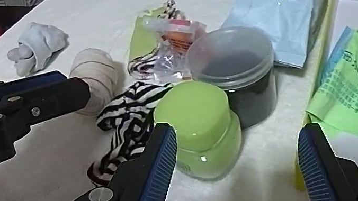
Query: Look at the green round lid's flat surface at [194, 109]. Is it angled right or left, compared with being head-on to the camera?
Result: Left.
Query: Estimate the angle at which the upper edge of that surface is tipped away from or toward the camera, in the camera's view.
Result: 40° away.
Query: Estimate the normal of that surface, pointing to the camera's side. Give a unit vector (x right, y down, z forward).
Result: (-0.23, -0.65, -0.72)
